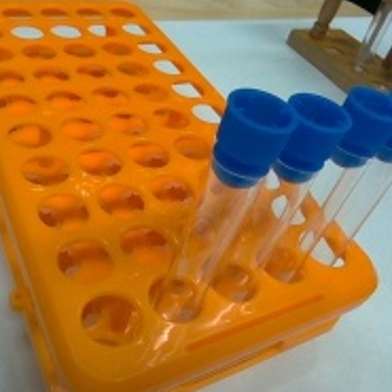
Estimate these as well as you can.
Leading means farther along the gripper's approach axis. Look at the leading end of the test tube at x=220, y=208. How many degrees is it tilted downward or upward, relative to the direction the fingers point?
Downward by 61°
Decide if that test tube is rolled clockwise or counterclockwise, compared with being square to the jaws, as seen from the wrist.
Clockwise
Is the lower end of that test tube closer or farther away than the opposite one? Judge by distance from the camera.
Farther away
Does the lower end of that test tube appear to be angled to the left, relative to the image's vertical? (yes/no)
Yes
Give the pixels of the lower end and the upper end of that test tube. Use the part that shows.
x=170, y=320 and x=270, y=95
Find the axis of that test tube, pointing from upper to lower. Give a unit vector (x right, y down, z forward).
x=-0.24, y=0.65, z=0.72
